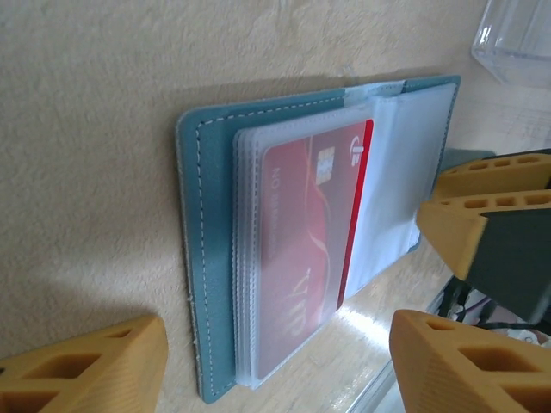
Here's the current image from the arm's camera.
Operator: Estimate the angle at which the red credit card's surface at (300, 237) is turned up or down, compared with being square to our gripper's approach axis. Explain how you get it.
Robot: Normal (right, down, forward): [0.71, 0.34, -0.62]
Fingers: [0.00, -0.44, 0.90]
Result: Down by 2 degrees
